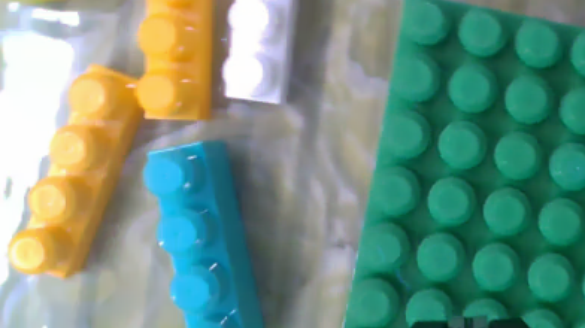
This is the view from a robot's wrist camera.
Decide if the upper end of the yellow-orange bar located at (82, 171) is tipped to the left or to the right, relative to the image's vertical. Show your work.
Ends: upper (116, 71); lower (46, 276)
Result: To the right.
